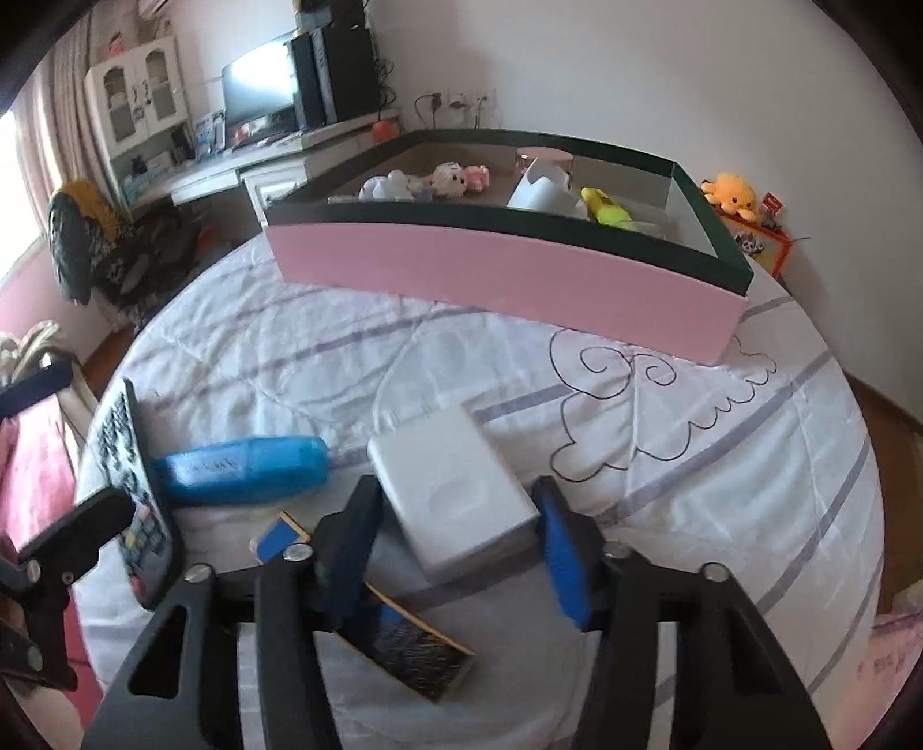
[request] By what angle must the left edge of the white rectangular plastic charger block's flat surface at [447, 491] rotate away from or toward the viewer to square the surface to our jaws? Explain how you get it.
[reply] Normal (right, down, forward): [-0.03, -0.67, -0.74]
Line between the fingertips: [1.00, 0.00, 0.02]
Result: Turn it 3° toward the viewer
